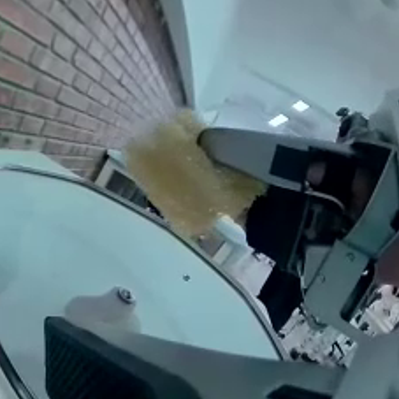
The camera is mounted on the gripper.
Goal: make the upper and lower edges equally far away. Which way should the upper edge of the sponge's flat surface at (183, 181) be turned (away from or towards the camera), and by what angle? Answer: turn it 2° away from the camera
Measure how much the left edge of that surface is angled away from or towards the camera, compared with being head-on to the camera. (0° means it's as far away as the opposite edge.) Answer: 3° towards
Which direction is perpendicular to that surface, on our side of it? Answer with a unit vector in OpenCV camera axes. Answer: (0.10, 0.09, -0.99)
